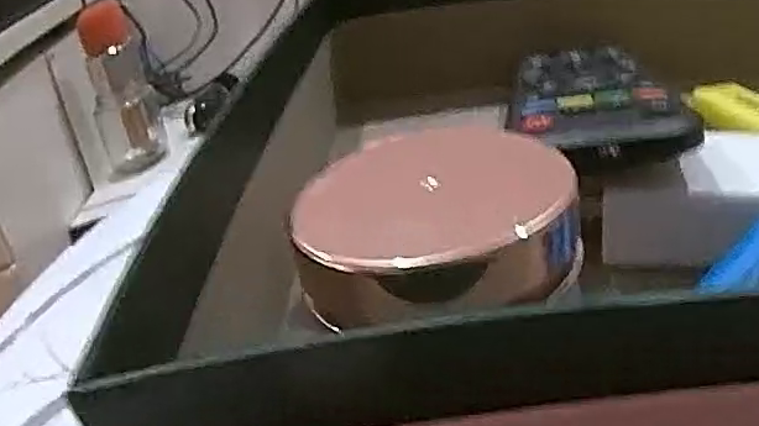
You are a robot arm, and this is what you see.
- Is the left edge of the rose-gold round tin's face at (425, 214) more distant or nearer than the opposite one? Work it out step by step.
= Normal (right, down, forward): [-0.19, -0.84, -0.52]
Result: More distant
